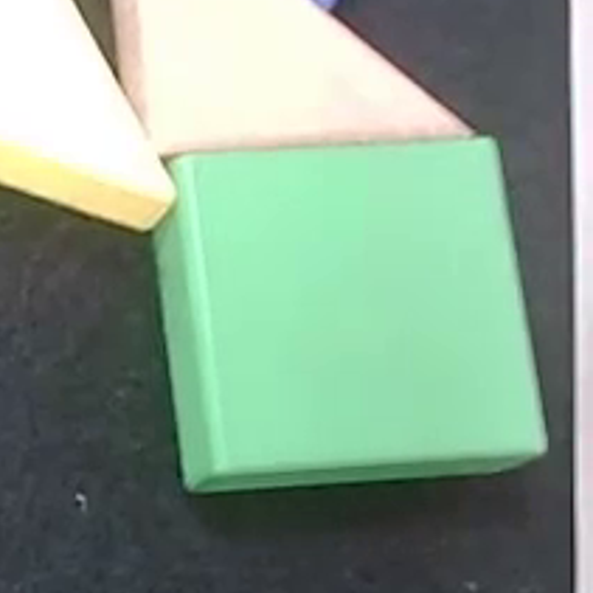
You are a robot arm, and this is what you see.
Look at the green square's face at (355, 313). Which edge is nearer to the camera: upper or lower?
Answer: The lower edge
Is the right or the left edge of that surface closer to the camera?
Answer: The left edge
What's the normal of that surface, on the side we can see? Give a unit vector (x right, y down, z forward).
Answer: [0.40, -0.34, -0.85]
